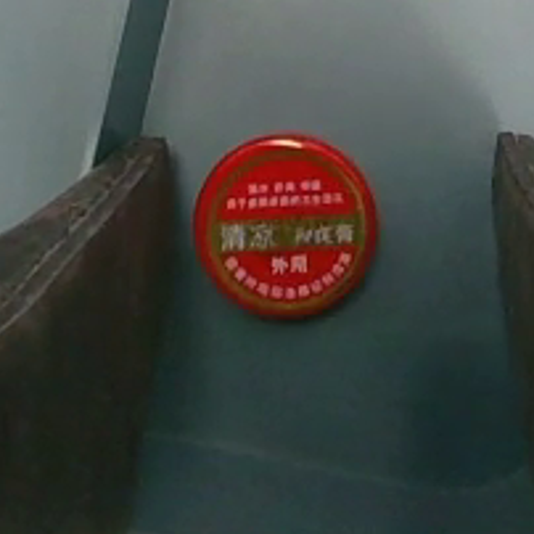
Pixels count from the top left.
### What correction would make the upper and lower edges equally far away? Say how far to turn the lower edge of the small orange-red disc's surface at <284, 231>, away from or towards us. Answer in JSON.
{"turn": "towards", "degrees": 8}

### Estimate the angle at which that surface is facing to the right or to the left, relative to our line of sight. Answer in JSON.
{"direction": "left", "degrees": 3}

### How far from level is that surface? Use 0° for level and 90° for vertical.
2°

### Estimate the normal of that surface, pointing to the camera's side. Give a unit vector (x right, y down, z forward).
(-0.06, 0.17, -0.98)

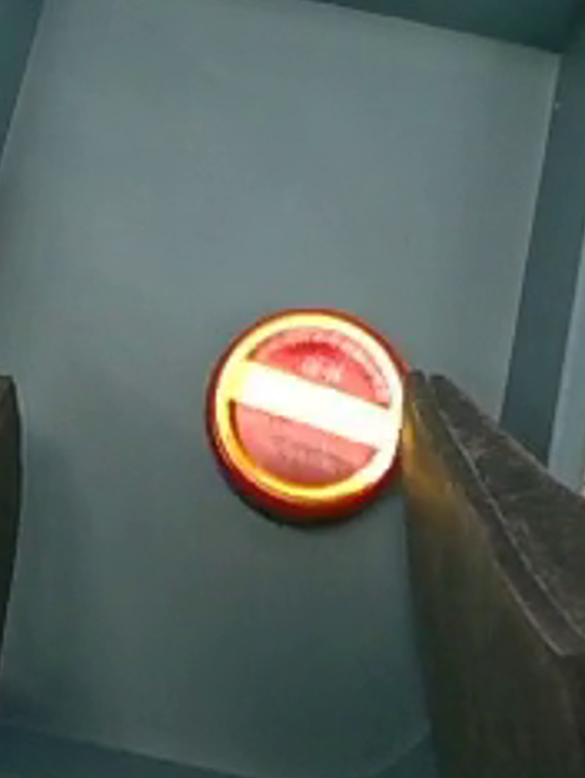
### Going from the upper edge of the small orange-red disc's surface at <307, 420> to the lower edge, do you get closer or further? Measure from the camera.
closer

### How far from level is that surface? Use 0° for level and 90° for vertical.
2°

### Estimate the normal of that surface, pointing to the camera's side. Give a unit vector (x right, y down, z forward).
(0.07, -0.16, -0.98)

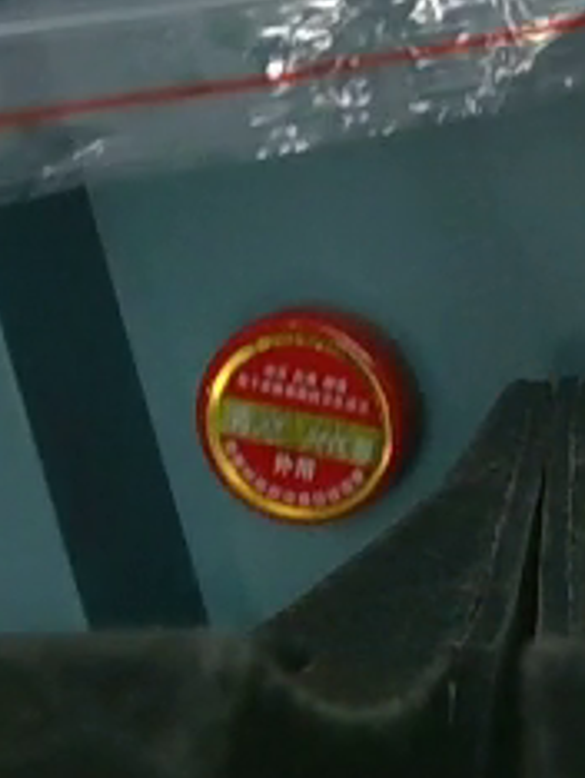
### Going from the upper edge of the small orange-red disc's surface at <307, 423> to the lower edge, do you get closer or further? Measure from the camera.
further

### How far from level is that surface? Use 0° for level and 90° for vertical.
6°

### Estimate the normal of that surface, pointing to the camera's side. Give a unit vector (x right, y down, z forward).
(-0.40, 0.15, -0.91)

